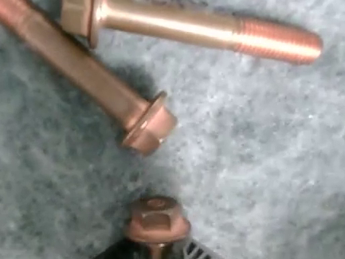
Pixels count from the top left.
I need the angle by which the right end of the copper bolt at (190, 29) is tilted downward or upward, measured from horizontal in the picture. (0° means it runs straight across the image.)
down by 7 deg

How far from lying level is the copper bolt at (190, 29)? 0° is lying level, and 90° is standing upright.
4 deg

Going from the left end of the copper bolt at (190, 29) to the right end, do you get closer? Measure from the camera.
no

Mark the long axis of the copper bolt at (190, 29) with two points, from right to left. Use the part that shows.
(322, 45) and (60, 13)

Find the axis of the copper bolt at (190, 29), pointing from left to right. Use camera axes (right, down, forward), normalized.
x=0.96, y=0.05, z=0.28

